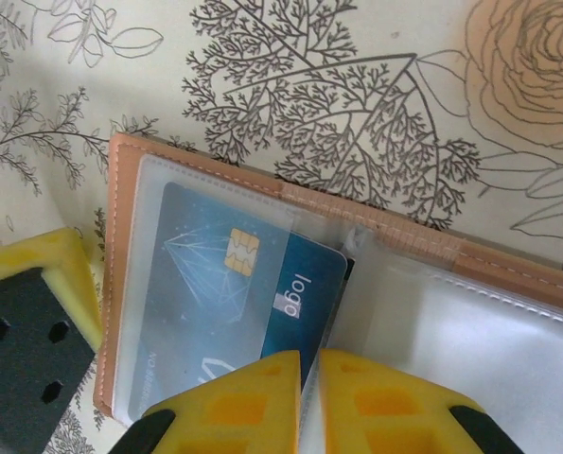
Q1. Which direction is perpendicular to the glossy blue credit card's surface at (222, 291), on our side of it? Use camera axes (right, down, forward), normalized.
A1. (-0.50, 0.15, -0.85)

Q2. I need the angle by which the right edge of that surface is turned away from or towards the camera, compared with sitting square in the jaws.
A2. towards by 26 deg

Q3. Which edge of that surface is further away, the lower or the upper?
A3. lower

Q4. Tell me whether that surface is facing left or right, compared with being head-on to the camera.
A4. left

